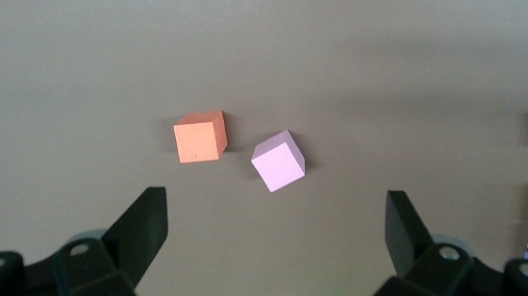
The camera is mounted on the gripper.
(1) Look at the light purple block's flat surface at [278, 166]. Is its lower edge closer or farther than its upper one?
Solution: farther
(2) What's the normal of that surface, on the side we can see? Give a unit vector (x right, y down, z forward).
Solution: [-0.11, 0.37, -0.92]
